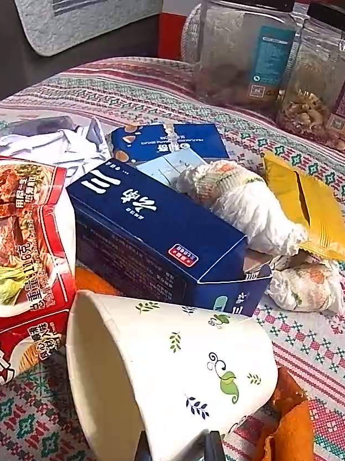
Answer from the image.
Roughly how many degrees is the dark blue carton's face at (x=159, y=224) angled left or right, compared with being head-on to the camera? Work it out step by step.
Normal (right, down, forward): (-0.01, -0.66, -0.75)
Result: 3° left
